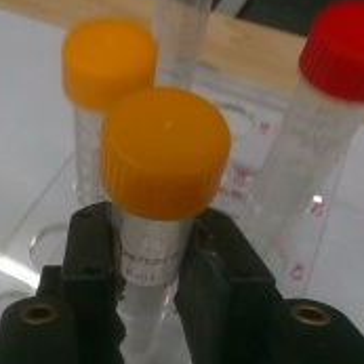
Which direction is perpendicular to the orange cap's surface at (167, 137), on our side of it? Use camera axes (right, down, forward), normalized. [0.16, -0.63, -0.76]
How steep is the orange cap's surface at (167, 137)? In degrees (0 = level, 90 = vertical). 1 degree
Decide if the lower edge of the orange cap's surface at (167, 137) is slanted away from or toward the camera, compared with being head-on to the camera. toward the camera
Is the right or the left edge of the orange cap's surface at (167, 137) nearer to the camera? the left edge
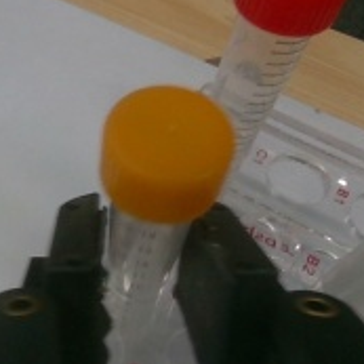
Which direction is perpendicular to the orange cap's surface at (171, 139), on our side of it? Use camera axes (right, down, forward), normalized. [0.18, -0.48, -0.86]
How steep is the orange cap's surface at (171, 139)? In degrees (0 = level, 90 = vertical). 6 degrees
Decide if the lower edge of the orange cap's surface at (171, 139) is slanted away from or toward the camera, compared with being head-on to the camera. toward the camera
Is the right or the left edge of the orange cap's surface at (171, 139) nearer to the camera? the left edge
